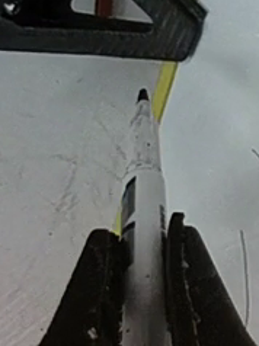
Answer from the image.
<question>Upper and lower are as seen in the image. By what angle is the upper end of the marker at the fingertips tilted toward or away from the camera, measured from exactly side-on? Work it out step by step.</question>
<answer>Ends: upper 145,89; lower 144,345
Axis, lower to upper (right, down, forward): [0.03, -0.67, 0.74]
Result: 46 degrees away from the camera</answer>
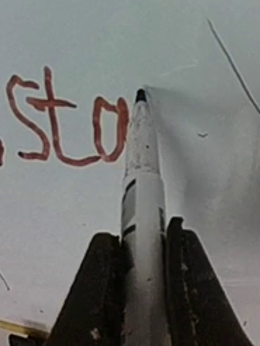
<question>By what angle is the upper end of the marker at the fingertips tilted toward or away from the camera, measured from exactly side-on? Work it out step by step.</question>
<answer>Ends: upper 141,89; lower 145,345
Axis, lower to upper (right, down, forward): [0.02, -0.54, 0.84]
Result: 57 degrees away from the camera</answer>
